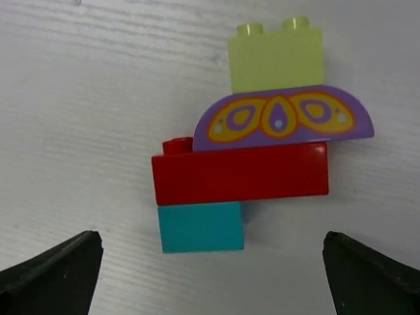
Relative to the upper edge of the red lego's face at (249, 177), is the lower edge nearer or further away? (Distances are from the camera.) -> Further away
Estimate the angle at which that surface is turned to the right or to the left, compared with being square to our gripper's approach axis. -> 7° to the left
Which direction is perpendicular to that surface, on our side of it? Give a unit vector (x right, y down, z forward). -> x=-0.11, y=0.14, z=-0.98
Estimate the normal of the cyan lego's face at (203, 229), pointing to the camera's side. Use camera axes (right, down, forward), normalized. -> x=-0.13, y=0.14, z=-0.98
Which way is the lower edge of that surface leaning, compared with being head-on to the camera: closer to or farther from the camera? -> Farther from the camera
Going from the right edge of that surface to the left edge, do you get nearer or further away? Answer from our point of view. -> Further away
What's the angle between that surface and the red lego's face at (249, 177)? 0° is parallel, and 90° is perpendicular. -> 1°
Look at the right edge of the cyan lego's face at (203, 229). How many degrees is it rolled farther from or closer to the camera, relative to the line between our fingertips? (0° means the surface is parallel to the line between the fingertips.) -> 7° closer to the camera
